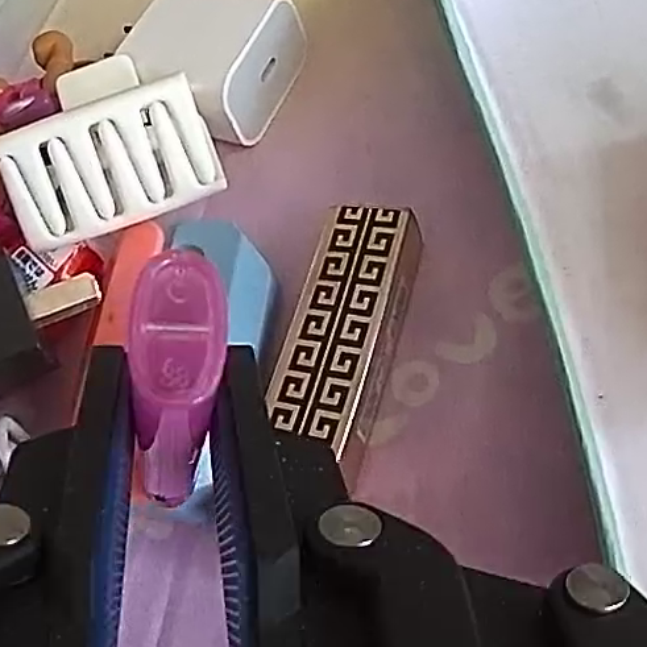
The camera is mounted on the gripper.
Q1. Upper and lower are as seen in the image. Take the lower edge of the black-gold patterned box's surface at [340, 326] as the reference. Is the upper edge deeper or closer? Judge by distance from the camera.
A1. deeper

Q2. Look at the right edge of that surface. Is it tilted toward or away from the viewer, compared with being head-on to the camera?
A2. toward the viewer

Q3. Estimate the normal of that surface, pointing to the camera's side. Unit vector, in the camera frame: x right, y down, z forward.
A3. x=-0.28, y=-0.44, z=-0.85

